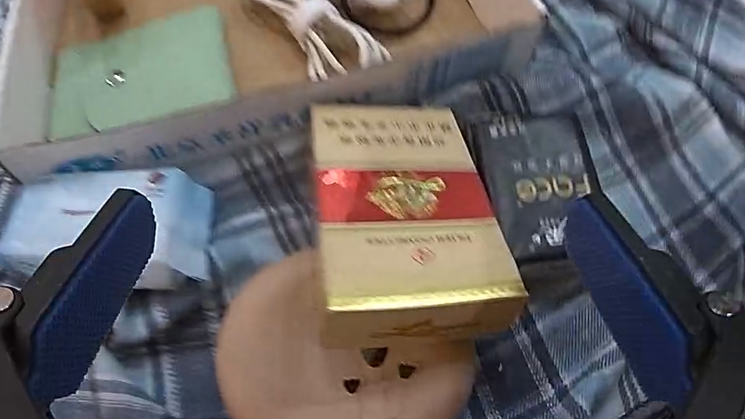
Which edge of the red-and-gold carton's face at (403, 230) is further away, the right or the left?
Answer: the right edge
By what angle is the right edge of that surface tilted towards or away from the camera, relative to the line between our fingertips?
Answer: 7 degrees away from the camera
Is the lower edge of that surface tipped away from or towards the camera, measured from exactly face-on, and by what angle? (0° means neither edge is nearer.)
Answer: 39 degrees towards the camera
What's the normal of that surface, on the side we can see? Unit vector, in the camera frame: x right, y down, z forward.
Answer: (0.15, -0.65, -0.75)
